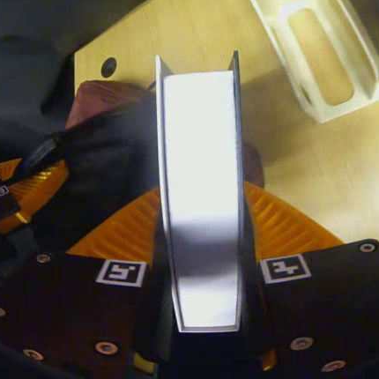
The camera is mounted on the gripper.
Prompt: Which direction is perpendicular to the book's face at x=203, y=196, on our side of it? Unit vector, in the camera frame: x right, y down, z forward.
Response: x=-0.12, y=0.21, z=-0.97

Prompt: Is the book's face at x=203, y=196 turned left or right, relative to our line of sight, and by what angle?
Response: 4° left.

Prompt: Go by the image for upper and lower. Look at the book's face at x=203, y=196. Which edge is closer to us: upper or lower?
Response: Upper.

